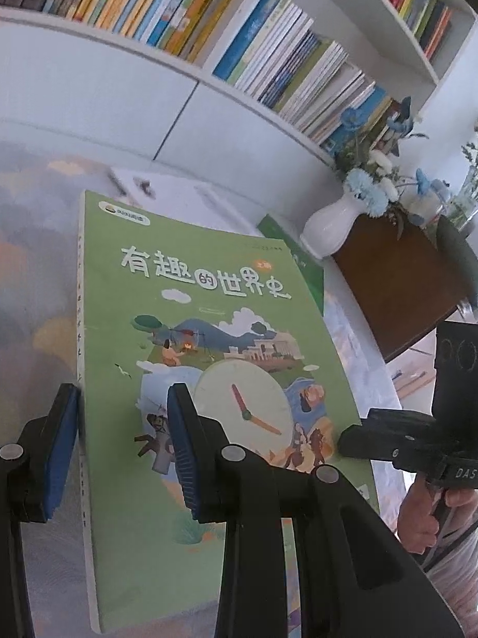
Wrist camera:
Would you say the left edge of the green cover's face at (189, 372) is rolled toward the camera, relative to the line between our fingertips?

Yes

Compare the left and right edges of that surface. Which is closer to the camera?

The left edge

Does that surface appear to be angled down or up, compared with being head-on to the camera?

Up

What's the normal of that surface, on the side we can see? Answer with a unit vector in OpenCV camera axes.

[0.59, -0.54, -0.60]

